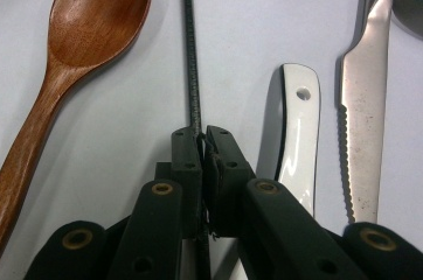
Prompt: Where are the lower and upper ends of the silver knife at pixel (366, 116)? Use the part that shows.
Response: (360, 222) and (372, 1)

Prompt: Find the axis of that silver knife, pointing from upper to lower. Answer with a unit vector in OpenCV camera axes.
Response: x=-0.16, y=0.97, z=-0.21

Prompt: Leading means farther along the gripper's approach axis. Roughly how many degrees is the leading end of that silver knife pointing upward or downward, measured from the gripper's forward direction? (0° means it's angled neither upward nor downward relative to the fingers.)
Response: 62 degrees upward

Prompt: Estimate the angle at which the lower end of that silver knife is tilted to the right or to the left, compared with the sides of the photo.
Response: 3 degrees to the left

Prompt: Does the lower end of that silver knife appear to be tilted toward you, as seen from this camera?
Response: yes

